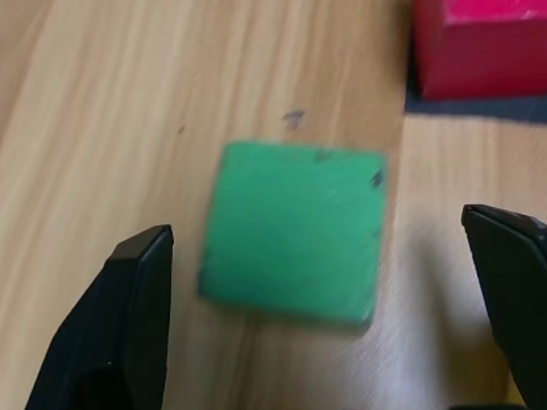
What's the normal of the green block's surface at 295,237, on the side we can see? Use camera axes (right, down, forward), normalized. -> [-0.11, -0.30, -0.95]
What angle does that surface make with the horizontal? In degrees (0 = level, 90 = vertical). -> 2 degrees
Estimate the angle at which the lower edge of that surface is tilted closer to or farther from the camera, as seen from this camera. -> 14 degrees closer to the camera
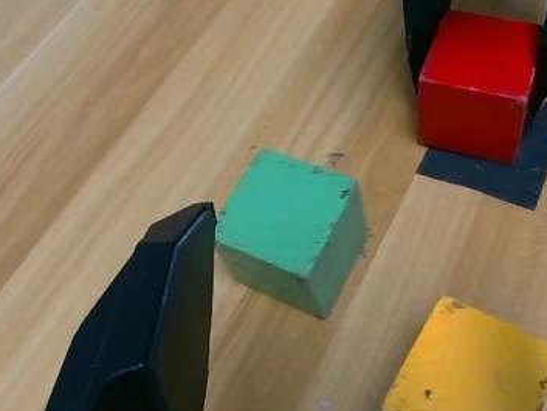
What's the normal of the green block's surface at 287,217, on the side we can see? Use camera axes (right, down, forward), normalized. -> [-0.23, -0.48, -0.84]
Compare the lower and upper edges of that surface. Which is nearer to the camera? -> The lower edge
